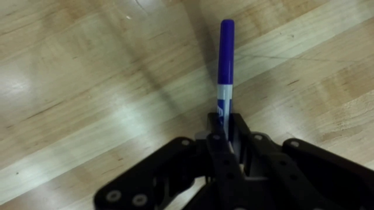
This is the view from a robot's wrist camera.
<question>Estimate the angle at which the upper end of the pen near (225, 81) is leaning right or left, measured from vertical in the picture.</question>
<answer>2 degrees right.</answer>
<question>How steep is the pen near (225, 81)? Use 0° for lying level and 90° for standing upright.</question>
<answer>0 degrees.</answer>
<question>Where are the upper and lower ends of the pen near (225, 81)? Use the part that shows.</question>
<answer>(228, 19) and (223, 139)</answer>
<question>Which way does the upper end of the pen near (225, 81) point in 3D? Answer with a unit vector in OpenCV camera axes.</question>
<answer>(0.02, -0.99, -0.11)</answer>
